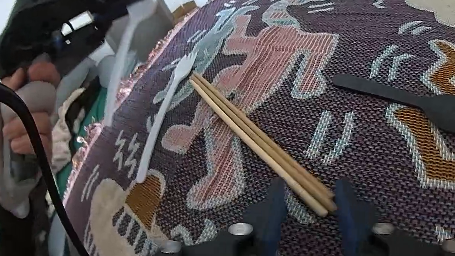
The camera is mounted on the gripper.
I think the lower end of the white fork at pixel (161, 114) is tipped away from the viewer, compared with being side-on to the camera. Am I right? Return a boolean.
false
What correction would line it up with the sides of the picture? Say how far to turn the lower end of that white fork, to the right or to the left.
turn it 22° right
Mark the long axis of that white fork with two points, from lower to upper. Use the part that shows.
(138, 182) and (193, 48)
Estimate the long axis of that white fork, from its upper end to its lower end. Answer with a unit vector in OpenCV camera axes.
x=-0.19, y=0.82, z=-0.54
